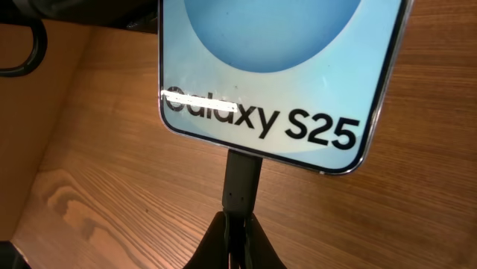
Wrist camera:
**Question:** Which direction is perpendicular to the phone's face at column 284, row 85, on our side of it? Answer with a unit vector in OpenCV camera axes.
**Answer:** (-0.36, 0.22, -0.91)

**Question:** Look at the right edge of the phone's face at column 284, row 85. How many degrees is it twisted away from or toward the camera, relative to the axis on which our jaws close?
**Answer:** 21° toward.

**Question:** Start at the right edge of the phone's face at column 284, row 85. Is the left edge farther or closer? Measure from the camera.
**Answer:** Farther.

